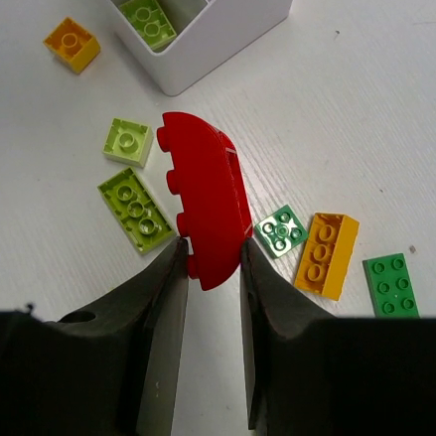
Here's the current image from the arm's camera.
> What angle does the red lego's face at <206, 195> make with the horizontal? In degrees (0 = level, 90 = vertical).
11 degrees
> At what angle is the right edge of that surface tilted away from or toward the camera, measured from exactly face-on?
8 degrees toward
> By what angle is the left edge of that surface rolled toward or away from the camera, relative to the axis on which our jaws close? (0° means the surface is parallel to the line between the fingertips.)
4 degrees away
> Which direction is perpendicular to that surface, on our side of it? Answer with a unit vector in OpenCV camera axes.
(-0.10, 0.04, -0.99)
